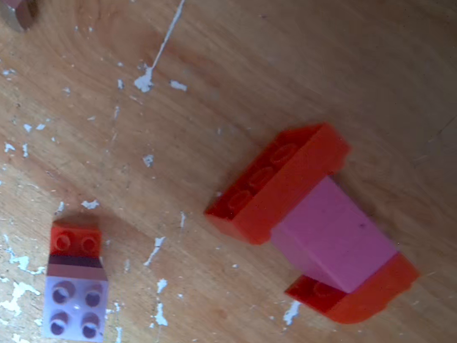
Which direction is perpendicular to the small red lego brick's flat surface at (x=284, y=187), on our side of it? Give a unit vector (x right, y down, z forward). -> x=0.48, y=0.01, z=-0.88
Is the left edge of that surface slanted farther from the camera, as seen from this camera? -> no
